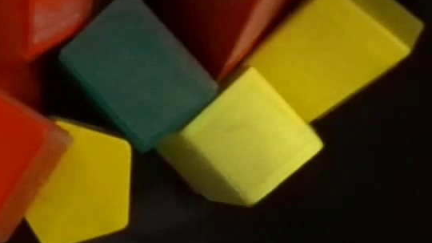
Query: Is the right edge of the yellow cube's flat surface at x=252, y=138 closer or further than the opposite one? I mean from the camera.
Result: Further
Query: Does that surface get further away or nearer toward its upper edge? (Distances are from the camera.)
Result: Nearer
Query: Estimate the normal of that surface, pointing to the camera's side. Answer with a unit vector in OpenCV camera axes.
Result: (0.31, 0.11, -0.95)
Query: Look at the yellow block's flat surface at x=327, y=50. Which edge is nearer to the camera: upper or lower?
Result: Upper
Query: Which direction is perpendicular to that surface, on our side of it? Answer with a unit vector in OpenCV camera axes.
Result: (-0.13, 0.34, -0.93)
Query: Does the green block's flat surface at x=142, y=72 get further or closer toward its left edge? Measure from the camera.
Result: Closer
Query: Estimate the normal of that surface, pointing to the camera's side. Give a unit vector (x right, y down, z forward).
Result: (0.30, 0.07, -0.95)
